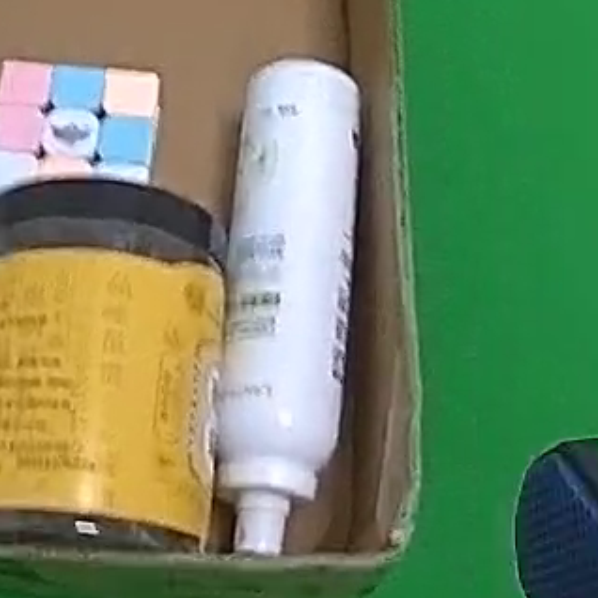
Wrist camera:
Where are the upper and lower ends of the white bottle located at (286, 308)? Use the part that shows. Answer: (301, 58) and (264, 556)
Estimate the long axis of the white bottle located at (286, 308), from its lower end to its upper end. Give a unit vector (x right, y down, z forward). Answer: x=0.06, y=-0.93, z=0.37
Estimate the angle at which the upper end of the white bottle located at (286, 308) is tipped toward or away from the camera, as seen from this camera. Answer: away from the camera by 22 deg
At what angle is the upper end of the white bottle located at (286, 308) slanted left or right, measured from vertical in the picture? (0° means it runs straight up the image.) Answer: right by 4 deg
